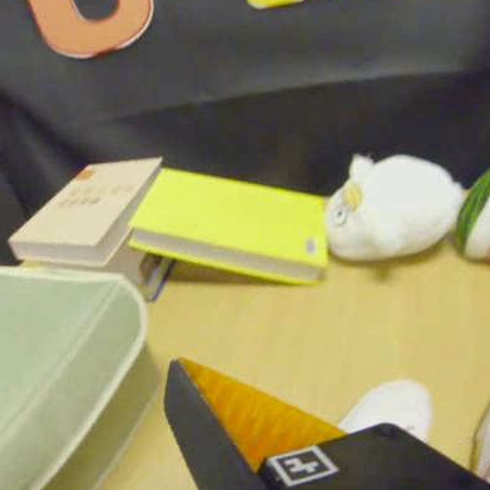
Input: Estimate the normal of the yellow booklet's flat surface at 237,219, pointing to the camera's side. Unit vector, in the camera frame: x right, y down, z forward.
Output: [0.21, -0.70, -0.68]
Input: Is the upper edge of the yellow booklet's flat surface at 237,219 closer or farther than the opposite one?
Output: Farther
